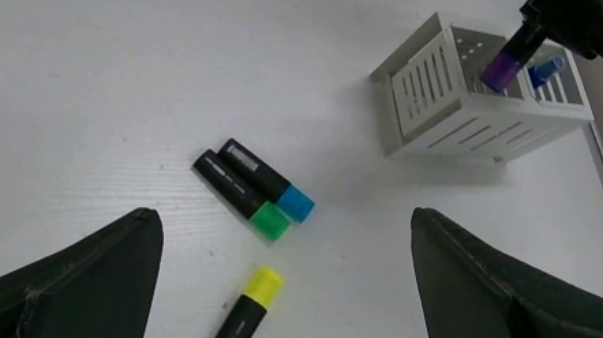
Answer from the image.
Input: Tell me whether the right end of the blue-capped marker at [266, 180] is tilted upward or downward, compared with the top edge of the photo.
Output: down
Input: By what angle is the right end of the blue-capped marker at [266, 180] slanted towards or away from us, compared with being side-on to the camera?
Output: away by 3 deg
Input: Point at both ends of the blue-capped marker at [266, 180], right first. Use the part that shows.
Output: [308, 215] and [224, 145]
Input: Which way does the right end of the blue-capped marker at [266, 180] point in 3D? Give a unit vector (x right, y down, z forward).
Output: (0.76, 0.64, 0.08)
